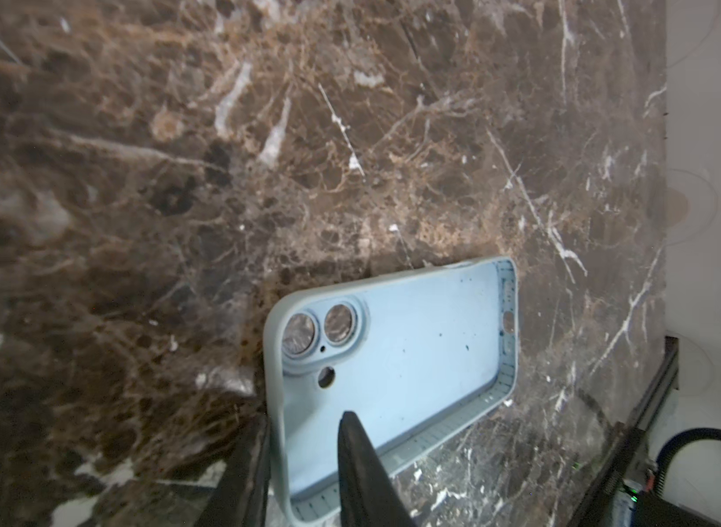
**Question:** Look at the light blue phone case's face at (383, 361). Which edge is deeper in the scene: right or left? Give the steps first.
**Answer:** Normal (right, down, forward): (0.66, 0.05, -0.75)
Result: Right

